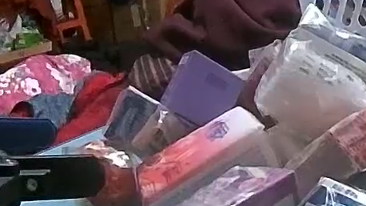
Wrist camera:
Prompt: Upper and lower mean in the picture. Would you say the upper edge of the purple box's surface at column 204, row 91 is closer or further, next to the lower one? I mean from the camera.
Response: further

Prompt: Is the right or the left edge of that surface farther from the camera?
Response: the right edge

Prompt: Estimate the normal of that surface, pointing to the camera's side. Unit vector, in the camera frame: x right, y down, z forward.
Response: [0.20, -0.20, -0.96]

